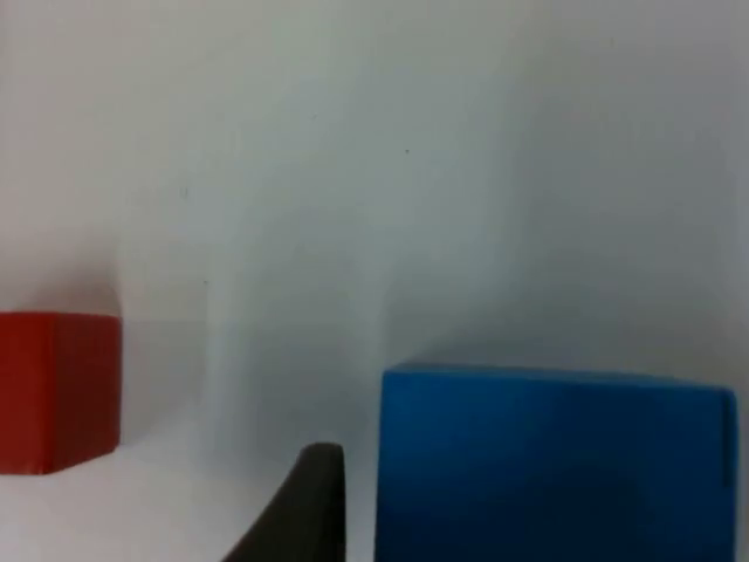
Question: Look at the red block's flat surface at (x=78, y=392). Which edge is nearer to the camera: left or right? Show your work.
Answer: Normal (right, down, forward): x=0.99, y=-0.05, z=-0.13
Result: left

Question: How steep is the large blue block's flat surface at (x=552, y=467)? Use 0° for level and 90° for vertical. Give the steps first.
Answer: Normal (right, down, forward): x=-0.10, y=-0.17, z=-0.98
Up: x=-0.08, y=-0.11, z=-0.99
Result: 4°

